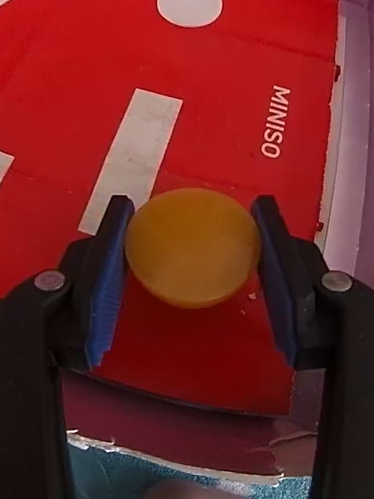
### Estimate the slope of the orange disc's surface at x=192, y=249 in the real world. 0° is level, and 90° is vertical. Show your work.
Normal (right, down, forward): (0.05, -0.27, -0.96)
Up: (0.11, -0.20, -0.97)
Result: 6 degrees

